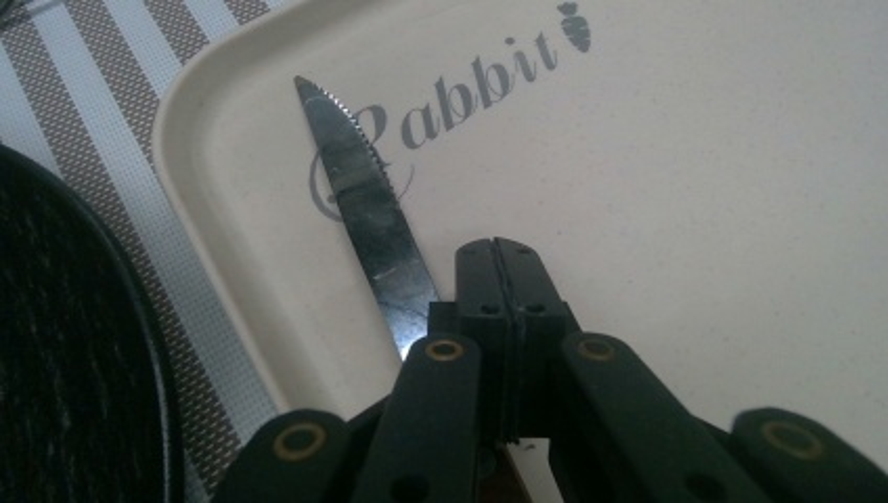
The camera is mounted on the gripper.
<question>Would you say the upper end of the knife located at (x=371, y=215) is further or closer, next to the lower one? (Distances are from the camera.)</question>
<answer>Further.</answer>
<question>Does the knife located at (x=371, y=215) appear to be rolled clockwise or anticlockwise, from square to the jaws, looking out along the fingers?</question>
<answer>Anticlockwise.</answer>
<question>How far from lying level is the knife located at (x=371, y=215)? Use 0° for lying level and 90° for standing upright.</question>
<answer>2 degrees.</answer>
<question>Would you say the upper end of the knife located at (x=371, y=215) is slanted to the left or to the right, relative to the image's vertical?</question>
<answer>Left.</answer>
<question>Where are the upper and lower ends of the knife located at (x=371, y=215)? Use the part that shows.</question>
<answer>(x=309, y=73) and (x=429, y=346)</answer>
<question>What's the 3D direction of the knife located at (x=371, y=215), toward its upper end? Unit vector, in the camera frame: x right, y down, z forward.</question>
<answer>[-0.42, -0.84, 0.34]</answer>
